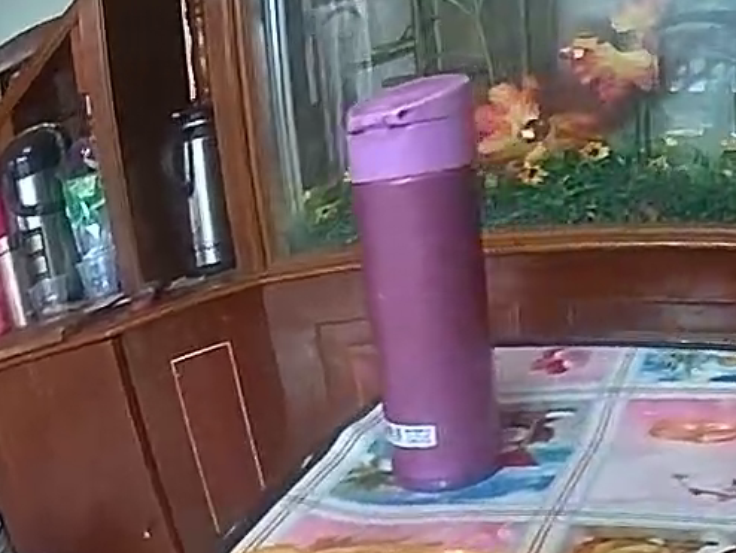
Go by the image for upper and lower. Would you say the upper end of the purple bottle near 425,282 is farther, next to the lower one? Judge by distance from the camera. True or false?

False.

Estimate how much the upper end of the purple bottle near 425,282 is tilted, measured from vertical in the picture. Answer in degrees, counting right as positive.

-6

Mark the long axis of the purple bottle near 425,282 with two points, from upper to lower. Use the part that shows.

408,78 and 451,489

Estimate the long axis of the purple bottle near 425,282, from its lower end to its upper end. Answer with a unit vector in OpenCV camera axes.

[-0.16, -0.97, -0.18]

